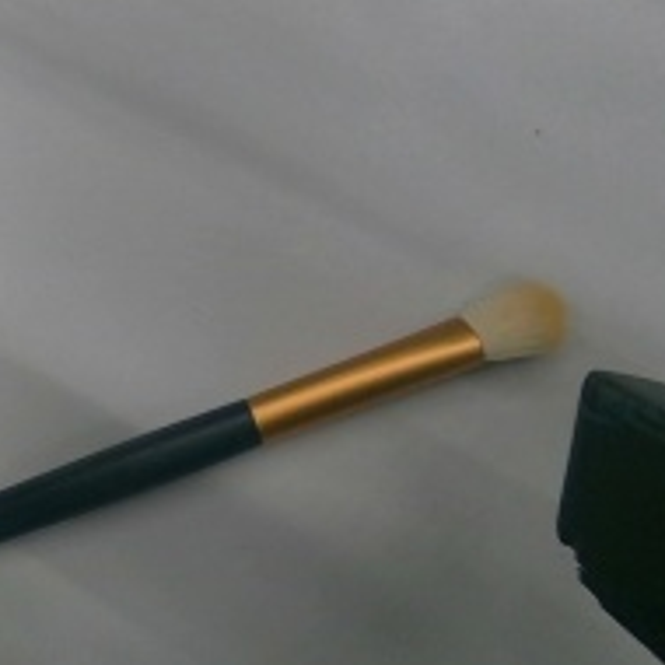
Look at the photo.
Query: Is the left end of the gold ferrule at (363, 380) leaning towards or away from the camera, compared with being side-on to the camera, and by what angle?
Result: towards the camera by 10°
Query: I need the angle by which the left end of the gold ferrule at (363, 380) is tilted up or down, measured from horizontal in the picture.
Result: down by 21°
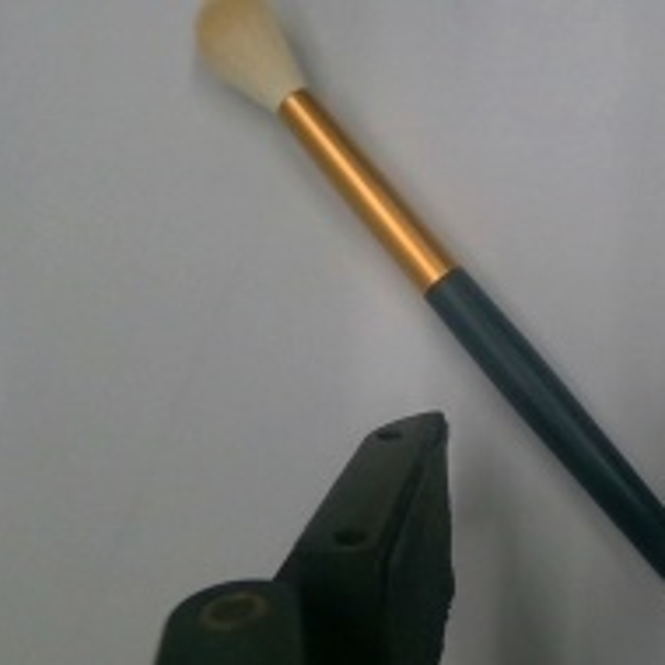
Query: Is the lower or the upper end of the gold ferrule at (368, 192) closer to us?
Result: the lower end
